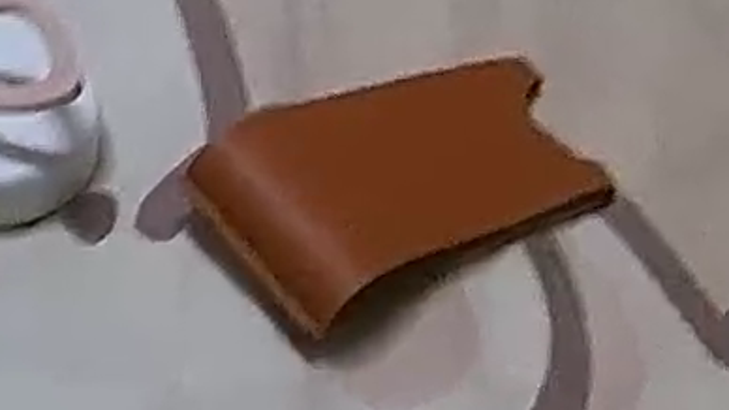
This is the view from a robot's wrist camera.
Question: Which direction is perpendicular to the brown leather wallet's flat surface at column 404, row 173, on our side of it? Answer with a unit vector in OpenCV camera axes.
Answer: x=0.39, y=-0.65, z=-0.66

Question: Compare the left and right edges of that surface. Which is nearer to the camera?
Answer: left

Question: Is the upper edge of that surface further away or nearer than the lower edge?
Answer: further away

